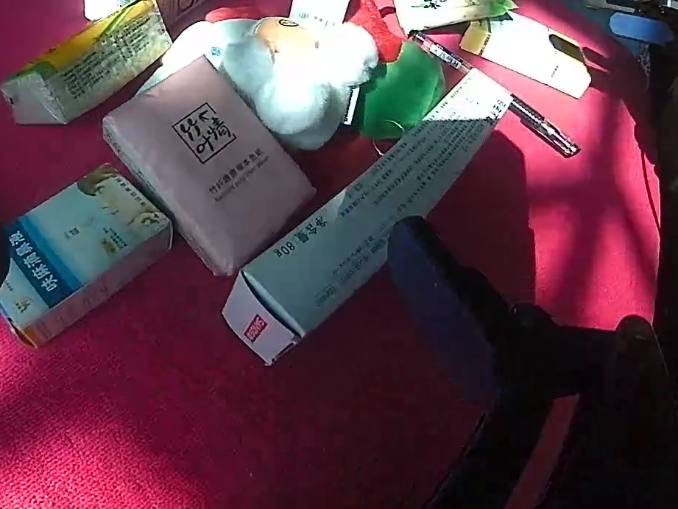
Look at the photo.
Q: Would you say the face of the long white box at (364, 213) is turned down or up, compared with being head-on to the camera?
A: up
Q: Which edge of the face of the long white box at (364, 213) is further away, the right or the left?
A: right
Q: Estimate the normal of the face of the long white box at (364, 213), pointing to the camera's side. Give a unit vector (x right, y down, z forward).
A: x=0.33, y=-0.42, z=-0.85
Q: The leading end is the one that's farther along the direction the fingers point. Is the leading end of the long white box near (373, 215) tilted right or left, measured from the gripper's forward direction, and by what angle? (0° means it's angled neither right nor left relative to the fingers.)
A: right by 55 degrees
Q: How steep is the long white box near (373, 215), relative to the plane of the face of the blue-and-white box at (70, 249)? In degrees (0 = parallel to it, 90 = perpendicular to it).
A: 2 degrees
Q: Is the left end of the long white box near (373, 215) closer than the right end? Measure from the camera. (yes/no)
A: yes
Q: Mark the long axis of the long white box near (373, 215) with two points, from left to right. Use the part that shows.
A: (234, 333) and (495, 80)
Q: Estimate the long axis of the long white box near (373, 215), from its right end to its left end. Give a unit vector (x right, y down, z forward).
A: x=-0.63, y=0.57, z=-0.53
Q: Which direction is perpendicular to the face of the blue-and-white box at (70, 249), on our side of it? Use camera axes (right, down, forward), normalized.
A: x=0.33, y=-0.45, z=-0.83
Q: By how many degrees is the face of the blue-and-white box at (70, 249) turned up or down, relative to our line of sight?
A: up by 27 degrees
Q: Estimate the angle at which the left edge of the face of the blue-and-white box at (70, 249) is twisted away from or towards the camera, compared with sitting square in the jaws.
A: towards by 5 degrees
